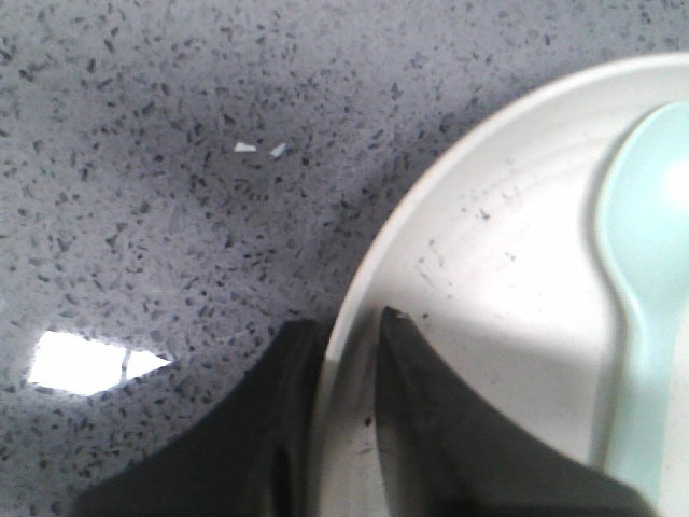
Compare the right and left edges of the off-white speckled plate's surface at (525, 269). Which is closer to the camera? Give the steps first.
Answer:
Normal (right, down, forward): [0.15, 0.05, -0.99]
Result: the left edge
